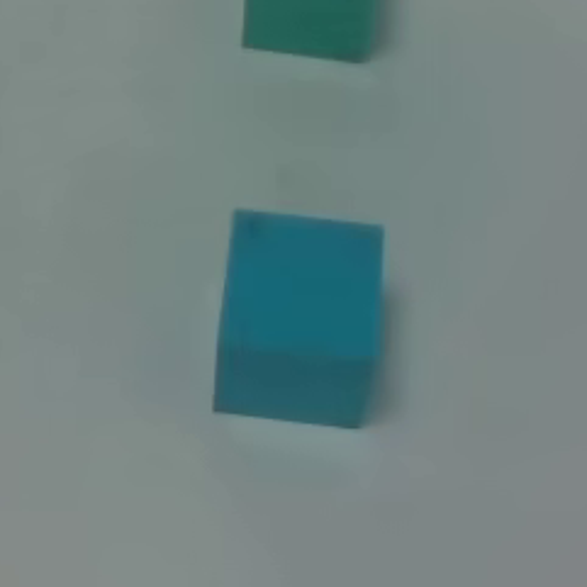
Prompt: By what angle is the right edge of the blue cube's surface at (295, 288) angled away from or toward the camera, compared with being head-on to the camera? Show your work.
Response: Normal (right, down, forward): x=0.08, y=-0.49, z=-0.87
Result: Away by 5 degrees.

